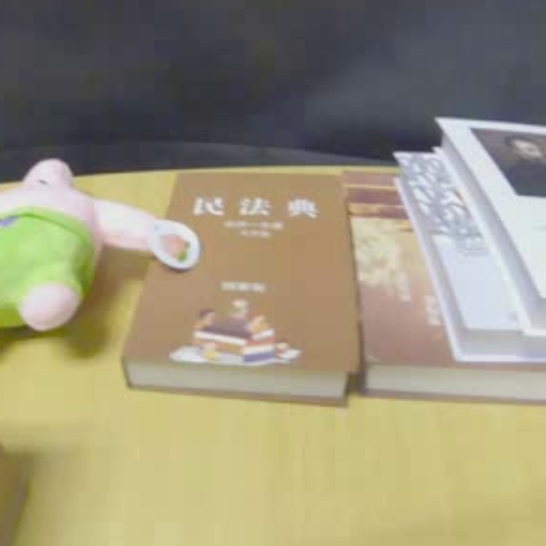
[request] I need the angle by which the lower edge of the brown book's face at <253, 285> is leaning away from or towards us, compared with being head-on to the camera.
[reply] Towards us by 48°.
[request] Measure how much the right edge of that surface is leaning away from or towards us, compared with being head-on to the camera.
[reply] Towards us by 2°.
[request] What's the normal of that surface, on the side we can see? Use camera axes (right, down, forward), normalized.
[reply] (0.00, -0.76, -0.65)
